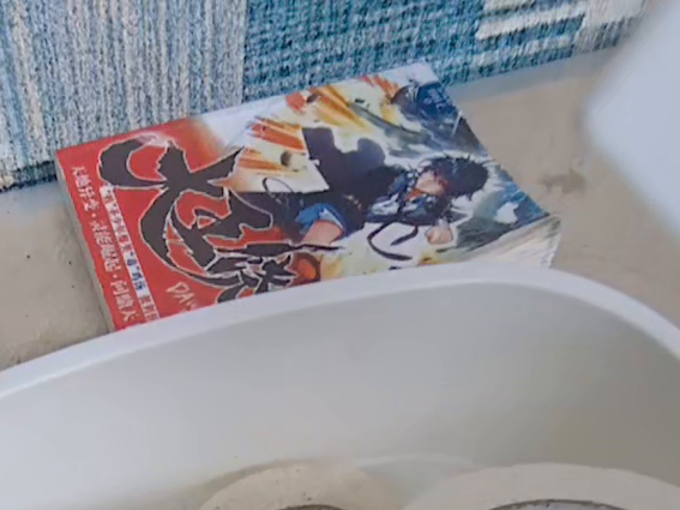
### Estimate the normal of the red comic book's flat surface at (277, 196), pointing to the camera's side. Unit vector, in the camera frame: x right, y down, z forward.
(0.10, -0.76, -0.64)

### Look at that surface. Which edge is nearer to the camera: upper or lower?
the lower edge

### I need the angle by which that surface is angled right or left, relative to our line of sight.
right by 4°

